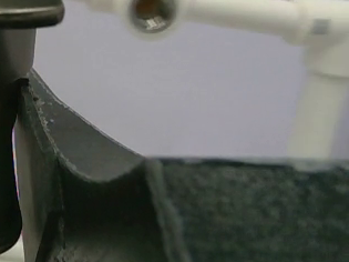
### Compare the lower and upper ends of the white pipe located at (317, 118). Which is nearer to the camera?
the upper end

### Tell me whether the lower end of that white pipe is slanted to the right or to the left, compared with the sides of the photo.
to the left

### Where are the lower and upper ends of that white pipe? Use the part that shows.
(304, 162) and (330, 74)

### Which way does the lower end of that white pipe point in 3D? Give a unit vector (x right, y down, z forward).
x=-0.22, y=0.88, z=0.41

